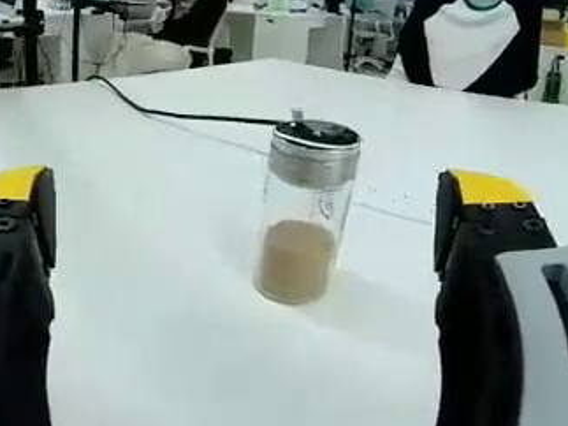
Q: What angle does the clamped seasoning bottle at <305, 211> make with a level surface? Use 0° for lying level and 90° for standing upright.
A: 87°
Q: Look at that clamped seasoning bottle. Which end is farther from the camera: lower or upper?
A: lower
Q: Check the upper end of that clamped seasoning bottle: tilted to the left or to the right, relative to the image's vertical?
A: right
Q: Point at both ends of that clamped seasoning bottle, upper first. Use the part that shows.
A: <322, 116> and <284, 303>
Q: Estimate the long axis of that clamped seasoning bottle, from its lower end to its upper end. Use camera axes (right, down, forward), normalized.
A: x=0.13, y=-0.84, z=-0.52
